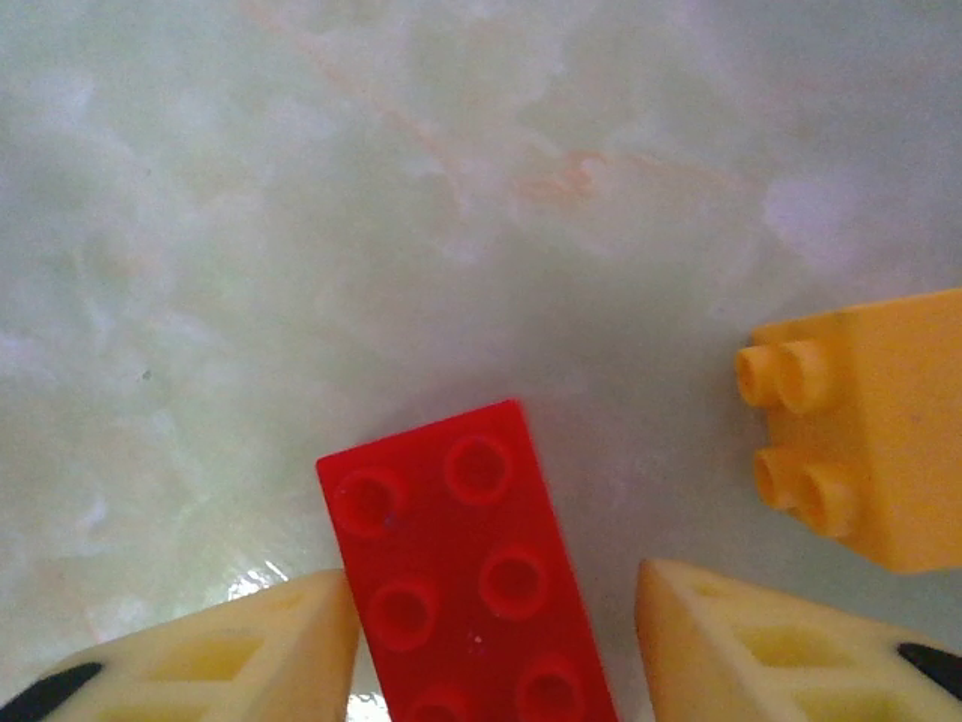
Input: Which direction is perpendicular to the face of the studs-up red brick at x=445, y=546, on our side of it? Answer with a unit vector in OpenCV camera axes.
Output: x=-0.08, y=-0.03, z=-1.00
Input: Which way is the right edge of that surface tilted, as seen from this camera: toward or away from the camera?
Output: Toward
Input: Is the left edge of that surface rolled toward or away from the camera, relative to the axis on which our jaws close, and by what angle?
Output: Away by 4°
